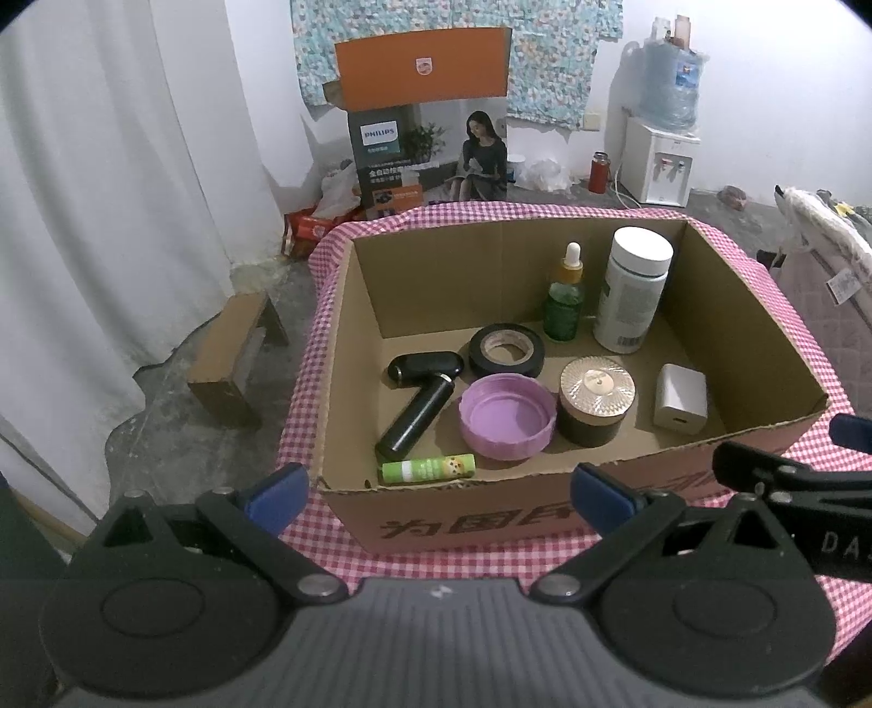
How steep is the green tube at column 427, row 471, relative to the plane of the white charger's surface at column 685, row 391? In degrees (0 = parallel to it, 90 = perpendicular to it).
0°
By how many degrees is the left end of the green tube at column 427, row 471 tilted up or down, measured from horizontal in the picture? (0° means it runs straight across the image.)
6° down
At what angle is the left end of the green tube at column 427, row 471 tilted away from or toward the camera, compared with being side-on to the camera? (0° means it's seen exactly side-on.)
3° away
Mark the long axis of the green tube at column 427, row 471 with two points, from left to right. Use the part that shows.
column 379, row 475 and column 475, row 465
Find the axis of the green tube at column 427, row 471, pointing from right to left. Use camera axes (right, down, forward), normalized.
x=-0.99, y=0.12, z=0.00
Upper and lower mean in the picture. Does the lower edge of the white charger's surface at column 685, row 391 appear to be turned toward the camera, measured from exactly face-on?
yes
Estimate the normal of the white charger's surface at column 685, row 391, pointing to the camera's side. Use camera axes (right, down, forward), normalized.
x=-0.08, y=-0.67, z=-0.74
